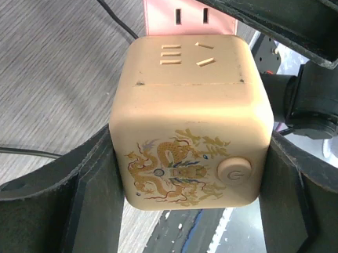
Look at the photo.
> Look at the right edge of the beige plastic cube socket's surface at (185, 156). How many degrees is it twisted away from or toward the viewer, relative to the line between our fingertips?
away by 2°
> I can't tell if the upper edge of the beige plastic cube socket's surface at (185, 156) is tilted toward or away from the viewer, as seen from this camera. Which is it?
toward
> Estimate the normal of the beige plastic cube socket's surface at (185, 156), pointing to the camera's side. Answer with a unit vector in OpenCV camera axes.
x=-0.03, y=0.63, z=-0.78
